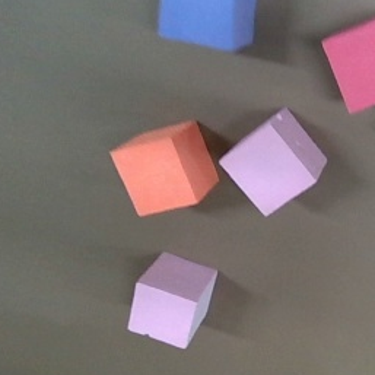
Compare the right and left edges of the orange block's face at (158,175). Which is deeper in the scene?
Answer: the left edge
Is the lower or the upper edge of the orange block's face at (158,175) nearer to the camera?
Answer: the upper edge
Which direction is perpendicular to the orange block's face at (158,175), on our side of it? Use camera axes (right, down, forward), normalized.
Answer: [-0.37, 0.34, -0.86]
